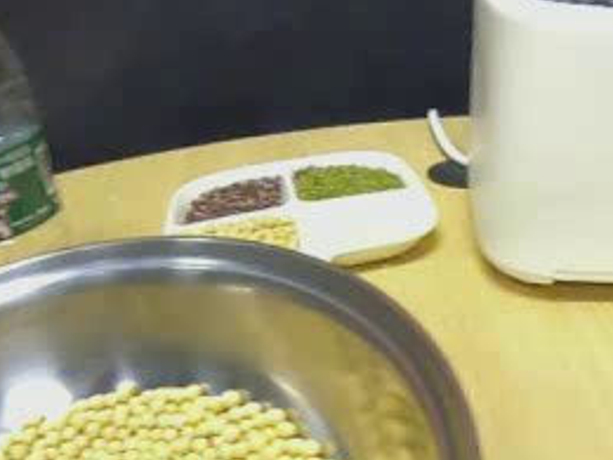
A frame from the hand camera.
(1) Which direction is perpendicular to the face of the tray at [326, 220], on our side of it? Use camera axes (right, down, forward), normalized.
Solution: [-0.18, -0.88, -0.44]
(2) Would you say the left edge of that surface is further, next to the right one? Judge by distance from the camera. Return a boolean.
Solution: true
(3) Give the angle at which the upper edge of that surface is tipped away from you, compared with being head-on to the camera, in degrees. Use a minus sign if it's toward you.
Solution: 64
